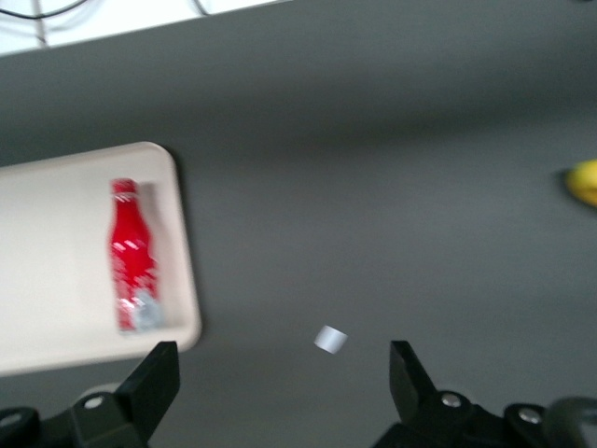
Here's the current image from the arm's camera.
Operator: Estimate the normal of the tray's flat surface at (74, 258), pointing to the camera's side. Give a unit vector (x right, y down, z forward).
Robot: [-0.06, -0.03, -1.00]
